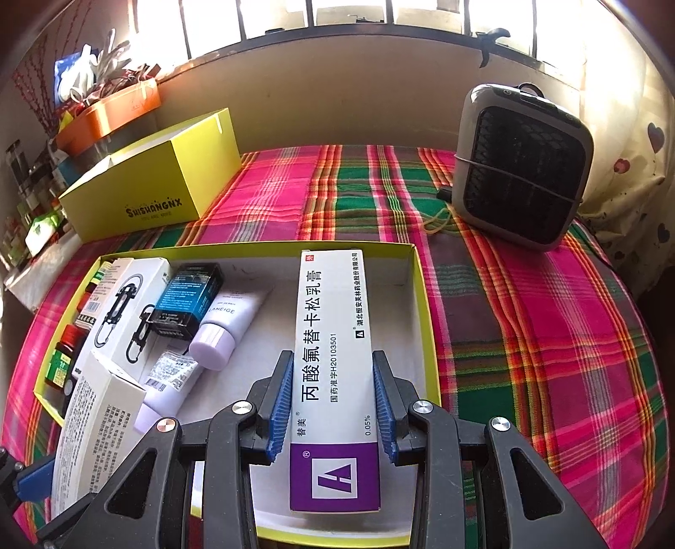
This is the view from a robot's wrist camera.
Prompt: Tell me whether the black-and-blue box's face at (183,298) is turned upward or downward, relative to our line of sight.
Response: Up

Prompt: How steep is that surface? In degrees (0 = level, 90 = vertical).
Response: 1 deg

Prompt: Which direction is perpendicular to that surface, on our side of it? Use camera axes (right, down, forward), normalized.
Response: x=-0.04, y=-0.70, z=-0.71

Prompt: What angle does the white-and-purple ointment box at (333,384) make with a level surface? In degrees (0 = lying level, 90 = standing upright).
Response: 2 deg

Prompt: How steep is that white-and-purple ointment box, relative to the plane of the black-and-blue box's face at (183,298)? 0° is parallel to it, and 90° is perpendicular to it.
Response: 3 deg

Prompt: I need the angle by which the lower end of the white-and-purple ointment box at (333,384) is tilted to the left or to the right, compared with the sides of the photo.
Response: 3 deg right

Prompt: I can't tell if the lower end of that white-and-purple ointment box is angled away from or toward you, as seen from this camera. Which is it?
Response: Toward

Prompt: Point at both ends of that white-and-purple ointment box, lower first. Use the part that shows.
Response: (341,515) and (326,249)

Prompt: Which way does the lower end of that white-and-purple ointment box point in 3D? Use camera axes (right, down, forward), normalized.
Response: x=0.06, y=0.75, z=-0.66

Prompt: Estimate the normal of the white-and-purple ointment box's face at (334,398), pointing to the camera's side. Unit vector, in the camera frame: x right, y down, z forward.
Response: x=-0.05, y=-0.66, z=-0.75

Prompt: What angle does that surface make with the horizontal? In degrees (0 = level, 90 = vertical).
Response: 2 deg

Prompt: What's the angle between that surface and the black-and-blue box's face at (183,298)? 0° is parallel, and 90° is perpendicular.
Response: 3 deg

